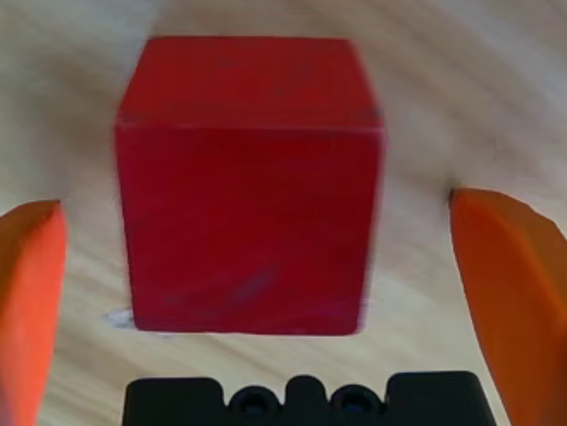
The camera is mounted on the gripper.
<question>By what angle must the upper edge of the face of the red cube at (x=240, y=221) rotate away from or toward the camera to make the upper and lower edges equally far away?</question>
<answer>turn it away from the camera by 33°</answer>
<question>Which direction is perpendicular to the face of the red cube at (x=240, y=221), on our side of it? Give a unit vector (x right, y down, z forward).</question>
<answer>x=0.03, y=0.53, z=-0.84</answer>
